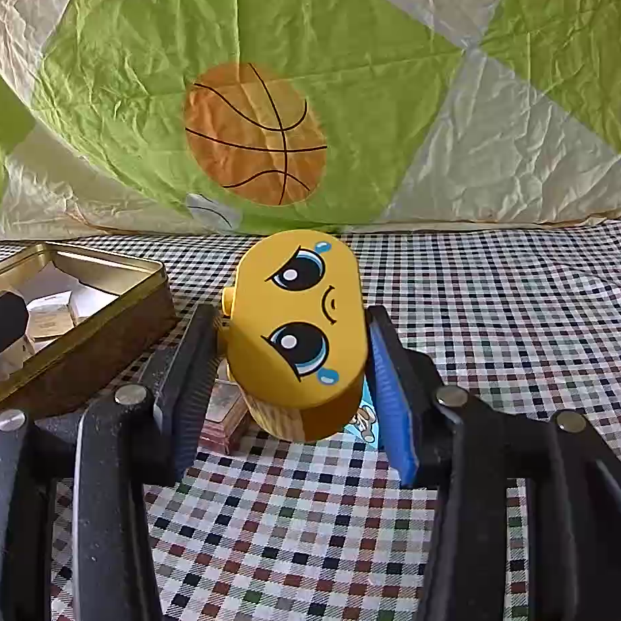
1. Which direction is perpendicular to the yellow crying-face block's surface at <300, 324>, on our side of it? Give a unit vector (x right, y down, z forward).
x=-0.06, y=-0.57, z=-0.82
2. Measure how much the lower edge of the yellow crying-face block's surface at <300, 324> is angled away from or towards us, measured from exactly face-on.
33 degrees towards.
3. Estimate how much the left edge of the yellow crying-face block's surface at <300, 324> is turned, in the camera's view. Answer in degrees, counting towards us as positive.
-5
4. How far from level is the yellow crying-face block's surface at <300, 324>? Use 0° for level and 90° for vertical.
23 degrees.
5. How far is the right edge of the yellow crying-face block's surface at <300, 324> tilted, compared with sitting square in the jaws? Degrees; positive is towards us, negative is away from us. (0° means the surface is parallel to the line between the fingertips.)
6
